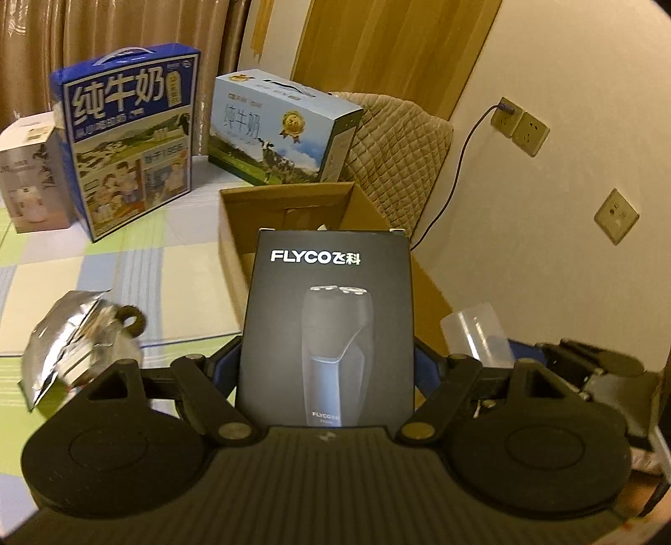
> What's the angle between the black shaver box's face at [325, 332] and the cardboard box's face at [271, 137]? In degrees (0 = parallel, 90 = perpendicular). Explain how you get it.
Normal (right, down, forward): x=0.00, y=-0.41, z=-0.91
Other normal: x=-0.44, y=0.56, z=-0.70
Result: 66 degrees
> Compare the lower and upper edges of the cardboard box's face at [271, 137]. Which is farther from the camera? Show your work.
Normal (right, down, forward): x=-0.44, y=0.56, z=-0.70
Result: the lower edge
